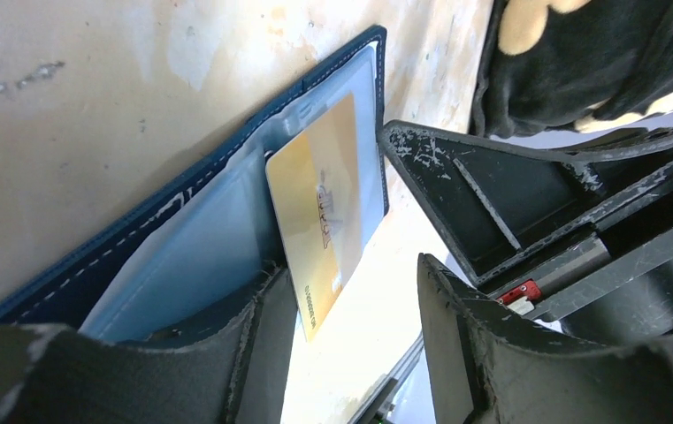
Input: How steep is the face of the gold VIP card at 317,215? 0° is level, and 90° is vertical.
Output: 6°.
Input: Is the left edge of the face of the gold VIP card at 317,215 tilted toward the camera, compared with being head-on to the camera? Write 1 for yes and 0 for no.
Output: 1
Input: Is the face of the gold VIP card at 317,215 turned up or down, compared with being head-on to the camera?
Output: Down.
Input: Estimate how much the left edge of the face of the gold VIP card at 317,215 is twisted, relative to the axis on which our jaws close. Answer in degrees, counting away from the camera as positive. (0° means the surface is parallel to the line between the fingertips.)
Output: -65
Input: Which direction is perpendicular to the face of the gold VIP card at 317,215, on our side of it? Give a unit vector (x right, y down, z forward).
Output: [0.89, 0.22, -0.40]
